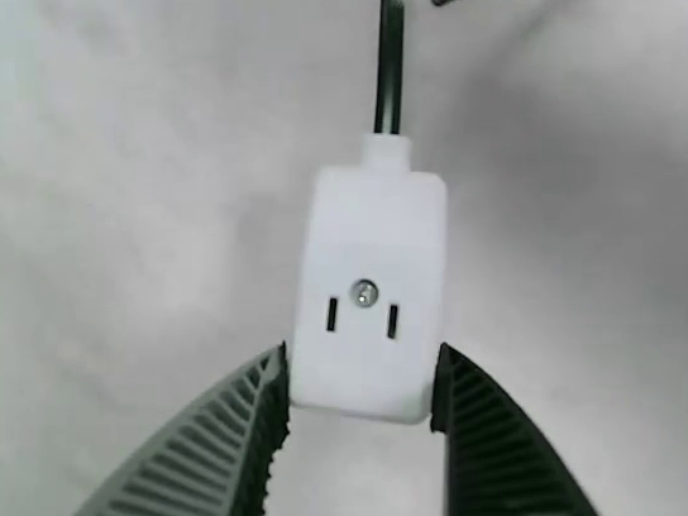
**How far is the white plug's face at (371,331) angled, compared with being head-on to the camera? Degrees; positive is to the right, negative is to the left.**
-5

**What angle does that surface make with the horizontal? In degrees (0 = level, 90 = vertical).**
9 deg.

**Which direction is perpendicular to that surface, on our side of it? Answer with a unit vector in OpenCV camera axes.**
x=-0.14, y=0.03, z=-0.99

